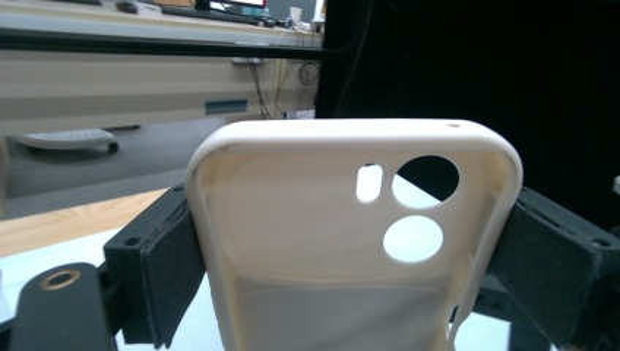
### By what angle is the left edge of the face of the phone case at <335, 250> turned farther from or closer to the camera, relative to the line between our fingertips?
closer to the camera by 3°

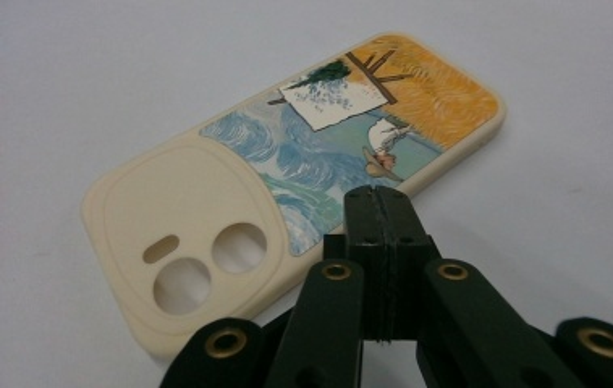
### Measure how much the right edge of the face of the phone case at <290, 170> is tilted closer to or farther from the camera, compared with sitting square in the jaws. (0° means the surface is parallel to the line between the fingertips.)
closer to the camera by 2°

